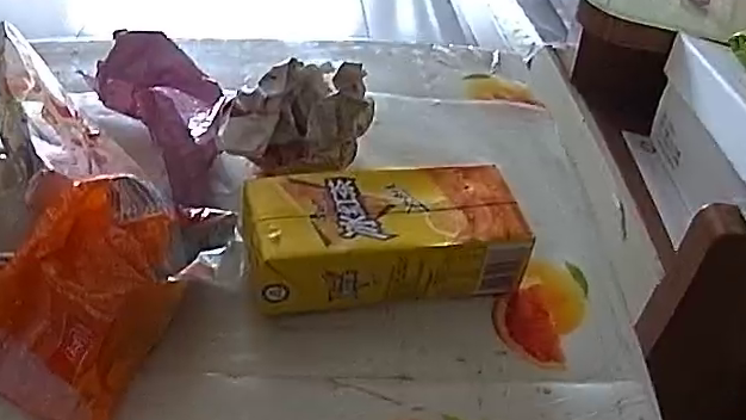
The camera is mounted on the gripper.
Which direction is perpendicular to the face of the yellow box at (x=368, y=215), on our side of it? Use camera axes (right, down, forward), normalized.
x=0.16, y=-0.74, z=-0.65
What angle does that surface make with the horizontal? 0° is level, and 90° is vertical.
3°.
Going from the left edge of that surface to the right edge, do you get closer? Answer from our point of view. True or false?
False.
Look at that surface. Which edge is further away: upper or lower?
Upper.
